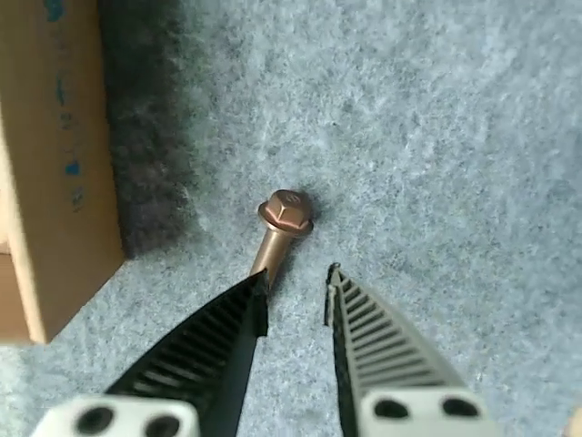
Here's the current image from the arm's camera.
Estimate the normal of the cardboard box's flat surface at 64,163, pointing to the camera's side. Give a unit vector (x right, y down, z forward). x=1.00, y=0.05, z=-0.07
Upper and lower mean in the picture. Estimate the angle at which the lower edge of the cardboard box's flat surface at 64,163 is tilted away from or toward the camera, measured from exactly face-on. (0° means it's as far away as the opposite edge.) 1° away from the camera.
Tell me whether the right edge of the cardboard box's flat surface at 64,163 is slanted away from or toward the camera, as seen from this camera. Away from the camera.
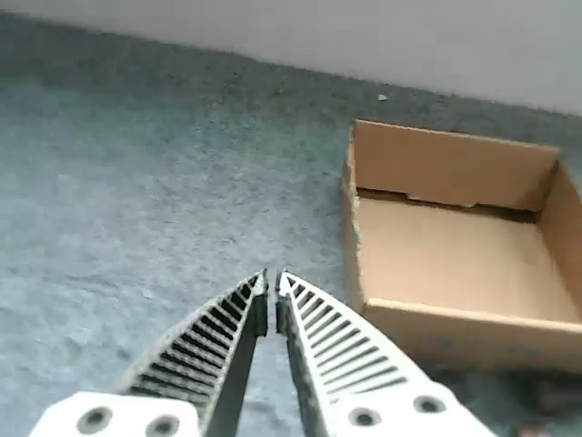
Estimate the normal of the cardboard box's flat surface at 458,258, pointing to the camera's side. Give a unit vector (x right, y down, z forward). x=0.10, y=-0.67, z=-0.73
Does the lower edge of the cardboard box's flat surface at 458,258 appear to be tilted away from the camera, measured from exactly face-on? No.
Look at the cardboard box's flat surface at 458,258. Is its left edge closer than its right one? Yes.
